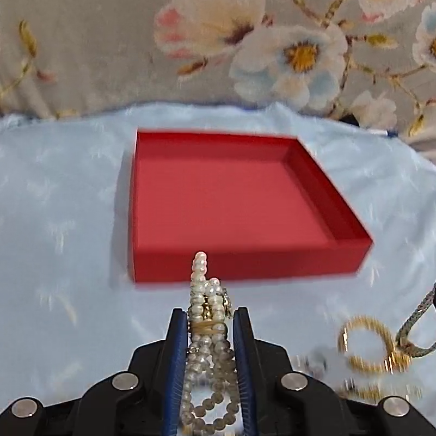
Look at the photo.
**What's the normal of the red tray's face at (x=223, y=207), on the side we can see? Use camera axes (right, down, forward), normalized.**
x=0.14, y=-0.77, z=-0.63

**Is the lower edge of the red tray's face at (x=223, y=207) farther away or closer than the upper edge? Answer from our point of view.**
Closer.

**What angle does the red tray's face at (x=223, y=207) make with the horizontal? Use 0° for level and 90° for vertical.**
2 degrees.

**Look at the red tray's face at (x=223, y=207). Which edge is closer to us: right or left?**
The left edge.

